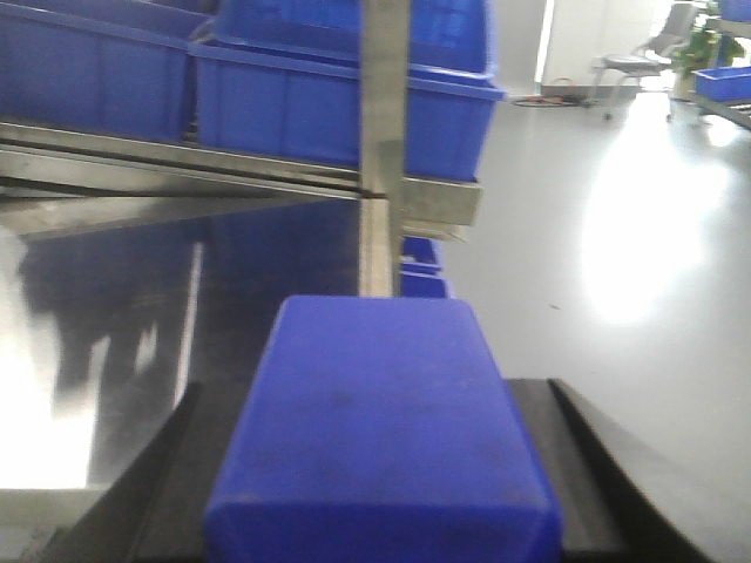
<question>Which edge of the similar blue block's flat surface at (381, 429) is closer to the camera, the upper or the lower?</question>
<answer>The lower edge</answer>
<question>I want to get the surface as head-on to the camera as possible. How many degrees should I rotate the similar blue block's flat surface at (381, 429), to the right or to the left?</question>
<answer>Turn it 1 degree to the right</answer>
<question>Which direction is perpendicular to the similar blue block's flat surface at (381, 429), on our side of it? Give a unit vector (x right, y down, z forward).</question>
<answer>[-0.02, -0.91, -0.41]</answer>
